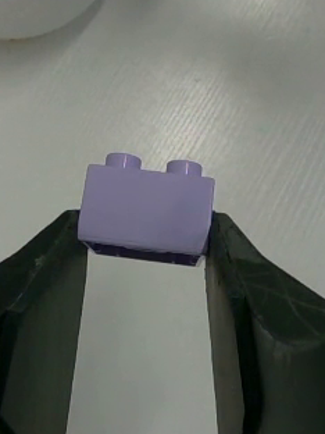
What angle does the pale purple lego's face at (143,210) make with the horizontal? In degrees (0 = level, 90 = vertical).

3°

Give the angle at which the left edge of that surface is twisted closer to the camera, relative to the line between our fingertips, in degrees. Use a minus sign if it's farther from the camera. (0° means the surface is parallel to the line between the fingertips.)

1

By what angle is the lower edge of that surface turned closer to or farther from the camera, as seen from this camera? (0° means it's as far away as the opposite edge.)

3° closer

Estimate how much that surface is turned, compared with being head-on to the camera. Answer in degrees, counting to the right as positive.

-2

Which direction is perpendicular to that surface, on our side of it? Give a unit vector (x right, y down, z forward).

x=0.00, y=-0.03, z=-1.00

